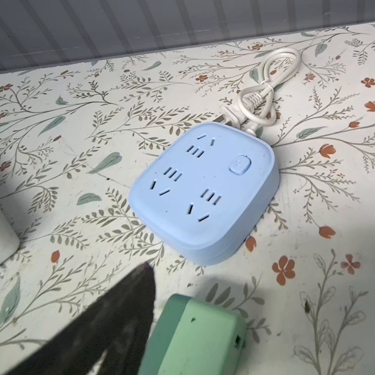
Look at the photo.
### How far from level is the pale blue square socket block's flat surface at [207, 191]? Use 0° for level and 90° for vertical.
0°.

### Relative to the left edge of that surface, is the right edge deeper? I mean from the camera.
No.

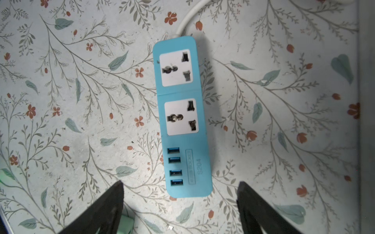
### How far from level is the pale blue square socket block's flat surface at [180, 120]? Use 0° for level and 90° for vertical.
0°.

